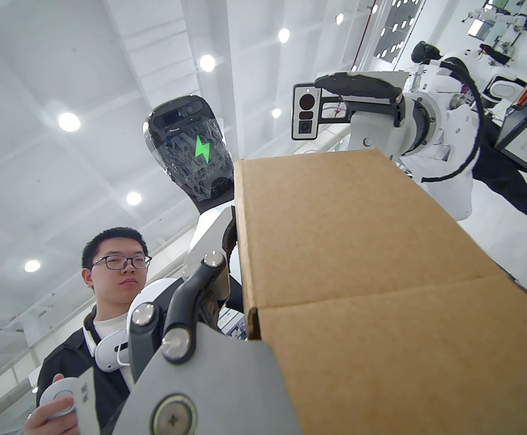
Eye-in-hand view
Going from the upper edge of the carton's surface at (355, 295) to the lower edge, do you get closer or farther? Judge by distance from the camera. closer
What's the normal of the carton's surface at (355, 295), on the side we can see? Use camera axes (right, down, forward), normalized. [-0.03, -0.66, -0.75]
